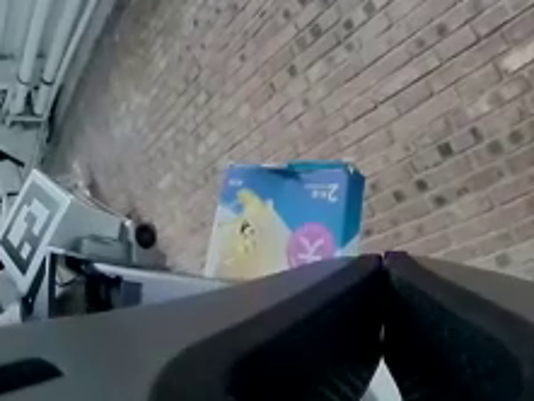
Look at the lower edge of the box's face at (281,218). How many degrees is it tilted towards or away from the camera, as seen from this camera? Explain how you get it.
Normal (right, down, forward): (-0.59, -0.12, -0.80)
Result: 5° towards the camera
